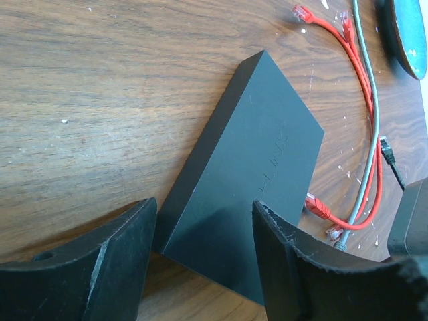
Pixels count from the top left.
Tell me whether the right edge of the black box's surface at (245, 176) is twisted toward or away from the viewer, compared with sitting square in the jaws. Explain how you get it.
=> Normal (right, down, forward): x=0.62, y=-0.09, z=-0.78
Line between the fingertips: x=1.00, y=0.00, z=0.00
Result: Away.
